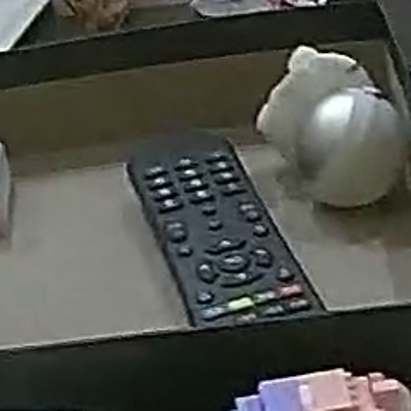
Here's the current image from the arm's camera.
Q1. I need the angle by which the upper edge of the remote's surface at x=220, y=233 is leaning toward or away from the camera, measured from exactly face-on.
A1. 54° away from the camera.

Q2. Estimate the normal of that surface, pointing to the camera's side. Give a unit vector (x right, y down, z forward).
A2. (-0.17, -0.81, -0.56)

